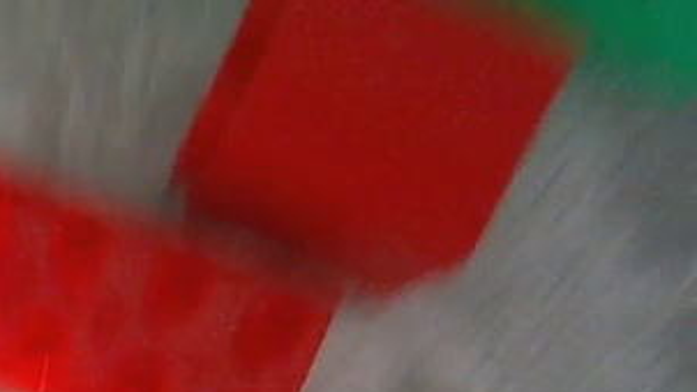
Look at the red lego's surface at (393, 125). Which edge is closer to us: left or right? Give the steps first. Normal (right, down, forward): [0.31, -0.23, -0.92]
Result: The left edge
